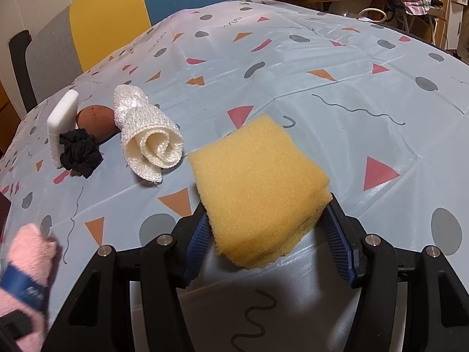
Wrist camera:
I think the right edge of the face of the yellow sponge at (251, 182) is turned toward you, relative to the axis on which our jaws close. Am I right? Yes
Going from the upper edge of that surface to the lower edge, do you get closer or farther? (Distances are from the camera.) Closer
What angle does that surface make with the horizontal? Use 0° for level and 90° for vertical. 3°
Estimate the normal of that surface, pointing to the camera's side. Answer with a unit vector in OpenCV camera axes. [-0.28, -0.58, -0.76]
